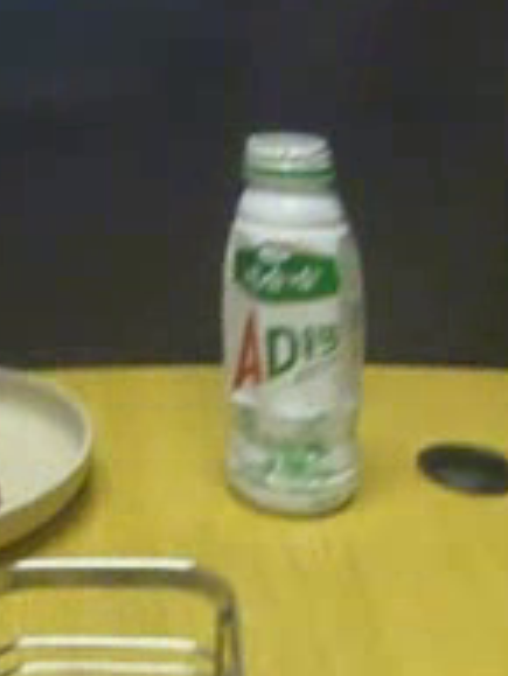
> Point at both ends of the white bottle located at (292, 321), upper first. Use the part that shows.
(283, 133) and (290, 511)
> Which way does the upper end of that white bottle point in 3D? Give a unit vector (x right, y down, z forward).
x=0.00, y=-0.95, z=-0.30
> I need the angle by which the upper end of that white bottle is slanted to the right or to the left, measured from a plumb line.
1° right
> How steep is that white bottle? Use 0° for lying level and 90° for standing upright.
89°
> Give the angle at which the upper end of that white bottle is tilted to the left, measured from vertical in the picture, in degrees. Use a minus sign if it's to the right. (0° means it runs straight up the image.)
1
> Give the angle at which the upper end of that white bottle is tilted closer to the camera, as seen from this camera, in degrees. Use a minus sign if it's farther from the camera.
17
